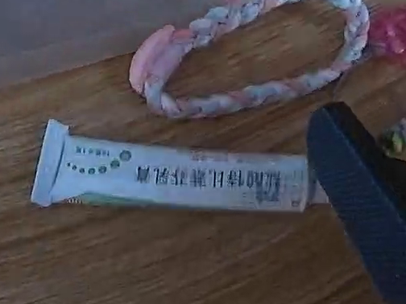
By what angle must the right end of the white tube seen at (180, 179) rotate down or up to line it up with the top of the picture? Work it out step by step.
Ends: right (326, 185); left (36, 162)
Result: turn it up by 4 deg
